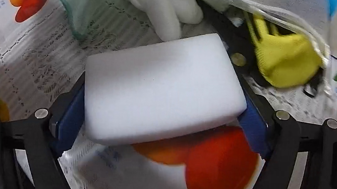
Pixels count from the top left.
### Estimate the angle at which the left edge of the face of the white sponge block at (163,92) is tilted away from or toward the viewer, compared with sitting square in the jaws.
Away from the viewer by 3°

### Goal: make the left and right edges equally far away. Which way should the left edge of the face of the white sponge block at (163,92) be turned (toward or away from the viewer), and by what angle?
Turn it toward the viewer by 3°

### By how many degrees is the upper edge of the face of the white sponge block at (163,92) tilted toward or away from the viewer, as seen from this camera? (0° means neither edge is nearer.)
Away from the viewer by 19°

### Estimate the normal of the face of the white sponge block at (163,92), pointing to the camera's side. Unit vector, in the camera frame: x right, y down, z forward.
x=-0.03, y=-0.31, z=-0.95

